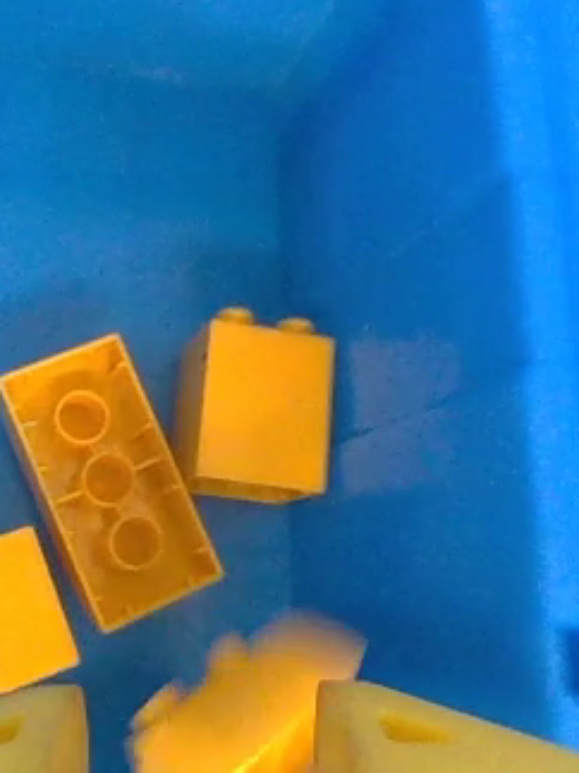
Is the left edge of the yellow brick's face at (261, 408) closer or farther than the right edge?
Closer
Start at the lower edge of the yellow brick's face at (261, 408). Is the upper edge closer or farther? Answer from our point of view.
Farther
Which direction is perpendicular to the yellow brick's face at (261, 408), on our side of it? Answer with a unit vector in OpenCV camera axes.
x=0.35, y=-0.21, z=-0.91
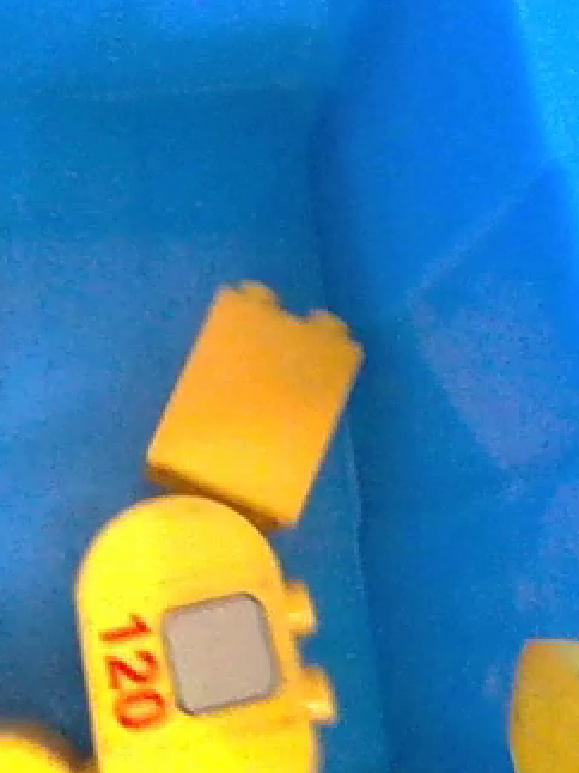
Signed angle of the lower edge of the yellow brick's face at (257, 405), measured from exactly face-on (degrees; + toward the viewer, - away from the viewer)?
12
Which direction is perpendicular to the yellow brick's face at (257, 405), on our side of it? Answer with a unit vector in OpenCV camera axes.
x=0.17, y=-0.23, z=-0.96
